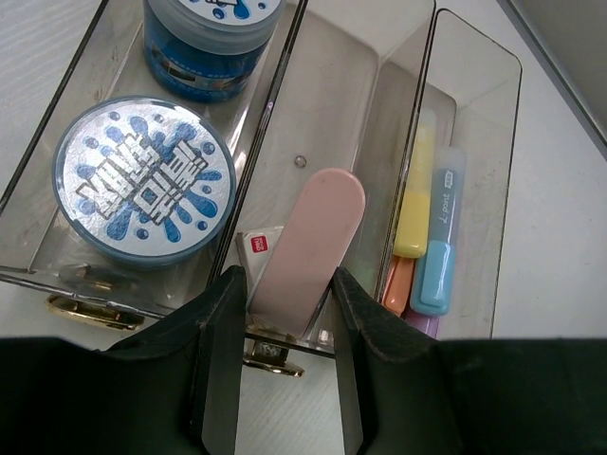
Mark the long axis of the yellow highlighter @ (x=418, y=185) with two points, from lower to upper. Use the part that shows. (x=408, y=257) and (x=428, y=109)
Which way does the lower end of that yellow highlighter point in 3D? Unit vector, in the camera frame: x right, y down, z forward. x=-0.25, y=0.85, z=-0.46
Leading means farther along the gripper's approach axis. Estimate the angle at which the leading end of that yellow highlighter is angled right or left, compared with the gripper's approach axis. 15° right
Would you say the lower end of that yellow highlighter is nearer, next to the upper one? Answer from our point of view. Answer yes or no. Yes
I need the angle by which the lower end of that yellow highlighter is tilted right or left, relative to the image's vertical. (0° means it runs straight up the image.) 8° left
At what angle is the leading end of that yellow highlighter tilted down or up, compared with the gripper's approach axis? 11° up
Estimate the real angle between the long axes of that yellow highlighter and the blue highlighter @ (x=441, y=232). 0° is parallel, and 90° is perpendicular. 7°
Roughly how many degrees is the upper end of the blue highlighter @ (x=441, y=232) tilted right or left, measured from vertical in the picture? 8° right
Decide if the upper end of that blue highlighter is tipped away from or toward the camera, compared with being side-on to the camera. Away
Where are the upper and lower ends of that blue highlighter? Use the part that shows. (x=452, y=147) and (x=430, y=315)
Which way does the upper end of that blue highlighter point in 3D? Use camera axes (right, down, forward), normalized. x=0.25, y=-0.91, z=0.34
